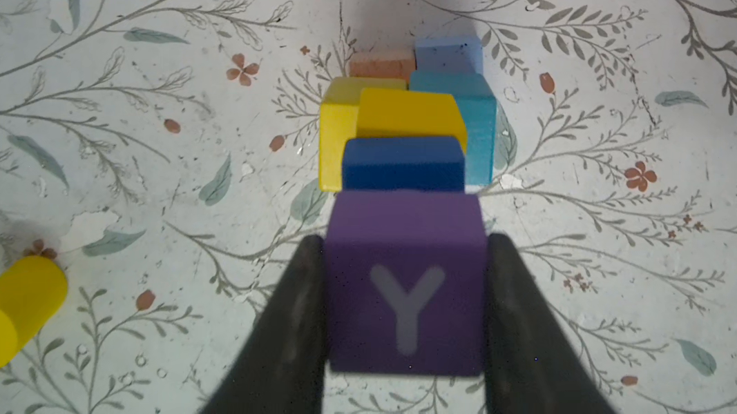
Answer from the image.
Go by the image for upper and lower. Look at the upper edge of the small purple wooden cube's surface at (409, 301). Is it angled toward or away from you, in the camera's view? toward
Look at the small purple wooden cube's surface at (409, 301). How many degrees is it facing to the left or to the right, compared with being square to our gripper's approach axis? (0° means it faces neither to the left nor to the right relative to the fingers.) 0 degrees
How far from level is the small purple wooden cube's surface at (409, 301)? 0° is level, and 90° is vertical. 3 degrees
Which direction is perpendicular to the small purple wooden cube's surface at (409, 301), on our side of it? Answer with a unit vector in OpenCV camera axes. (-0.07, 0.54, -0.84)
